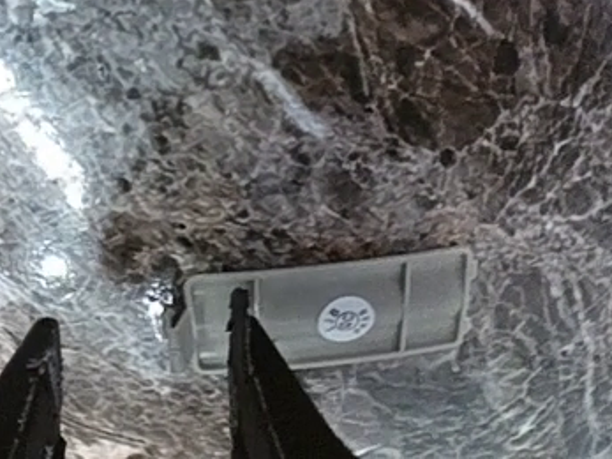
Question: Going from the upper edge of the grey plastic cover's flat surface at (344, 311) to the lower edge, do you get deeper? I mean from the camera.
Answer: yes

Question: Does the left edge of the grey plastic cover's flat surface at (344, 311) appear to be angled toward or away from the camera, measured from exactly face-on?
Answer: toward

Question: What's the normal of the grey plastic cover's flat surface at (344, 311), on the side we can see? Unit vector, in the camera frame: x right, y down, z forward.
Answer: x=0.11, y=0.47, z=-0.87

